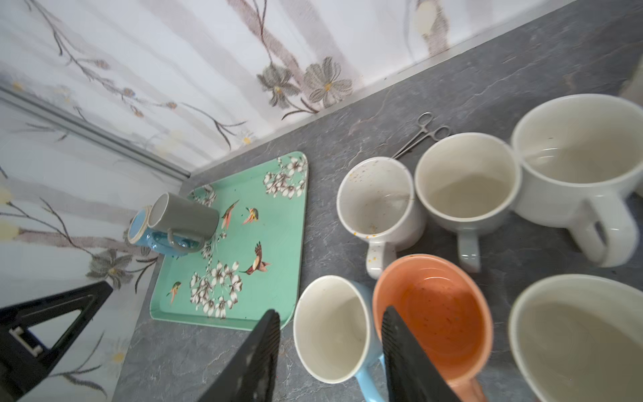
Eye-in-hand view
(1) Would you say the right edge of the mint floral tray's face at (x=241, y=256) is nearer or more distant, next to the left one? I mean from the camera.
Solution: nearer
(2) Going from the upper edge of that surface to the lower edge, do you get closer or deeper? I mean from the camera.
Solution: closer
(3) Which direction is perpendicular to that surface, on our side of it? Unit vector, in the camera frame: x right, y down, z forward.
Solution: (-0.54, -0.36, -0.76)
